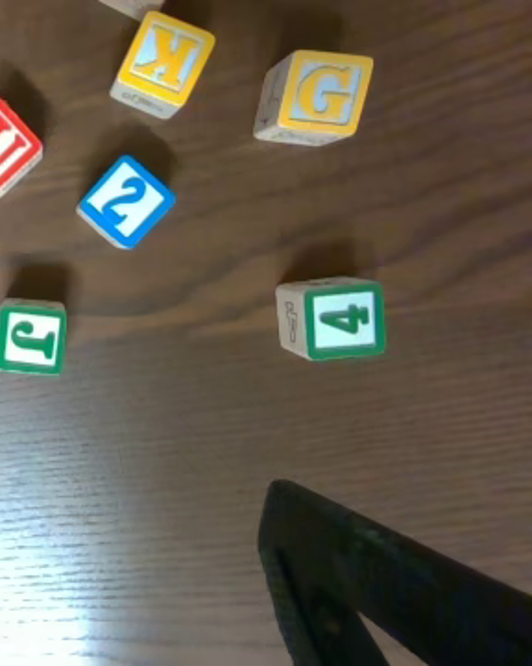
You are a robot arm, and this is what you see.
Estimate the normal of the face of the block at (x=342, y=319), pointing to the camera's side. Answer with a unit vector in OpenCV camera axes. [0.31, 0.14, -0.94]
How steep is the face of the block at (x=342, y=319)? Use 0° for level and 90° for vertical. 1 degree
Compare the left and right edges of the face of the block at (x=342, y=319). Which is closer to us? the left edge
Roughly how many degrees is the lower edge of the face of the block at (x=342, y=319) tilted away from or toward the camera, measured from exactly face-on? away from the camera by 8 degrees
